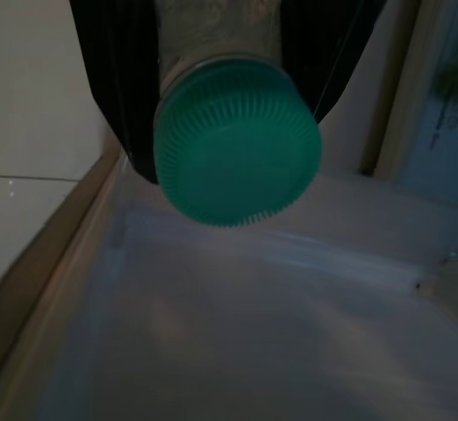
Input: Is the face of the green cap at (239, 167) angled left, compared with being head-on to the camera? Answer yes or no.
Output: No.
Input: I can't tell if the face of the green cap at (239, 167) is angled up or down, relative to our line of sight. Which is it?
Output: Down.
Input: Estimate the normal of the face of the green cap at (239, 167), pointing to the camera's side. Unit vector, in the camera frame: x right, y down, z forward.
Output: x=0.18, y=0.61, z=-0.77
